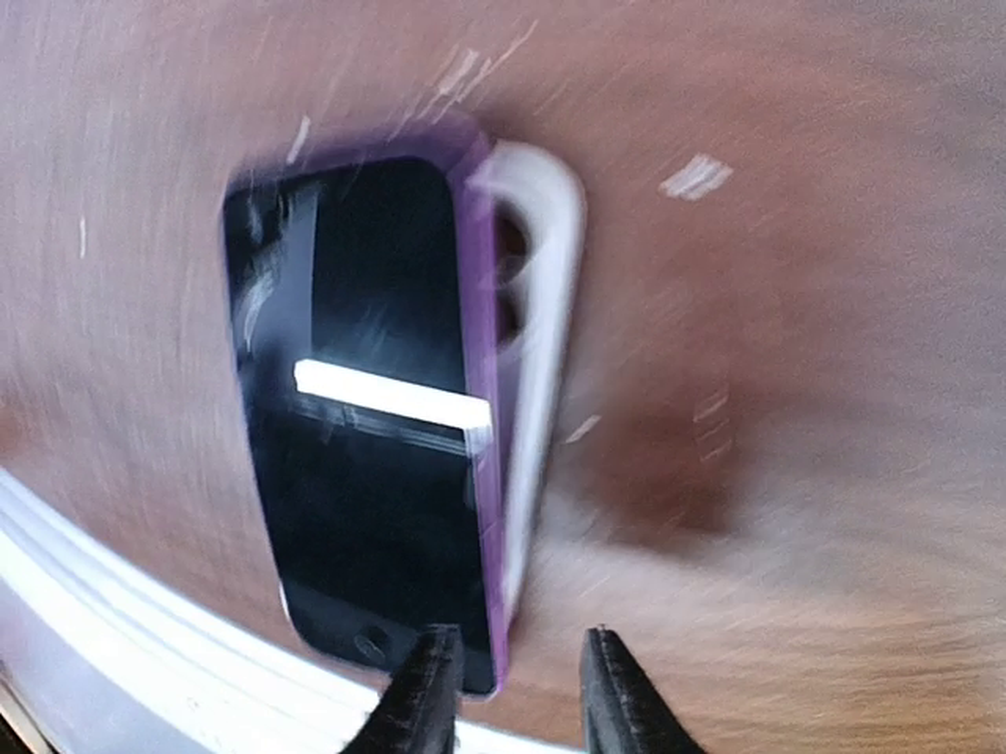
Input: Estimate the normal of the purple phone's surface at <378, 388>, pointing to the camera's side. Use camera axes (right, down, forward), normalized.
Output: x=-0.27, y=0.24, z=-0.93
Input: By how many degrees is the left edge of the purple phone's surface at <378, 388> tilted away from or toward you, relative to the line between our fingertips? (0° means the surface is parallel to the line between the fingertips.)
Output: 14° away
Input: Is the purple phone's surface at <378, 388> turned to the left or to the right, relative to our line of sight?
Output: left
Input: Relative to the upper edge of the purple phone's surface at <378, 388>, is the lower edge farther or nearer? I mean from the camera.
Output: farther
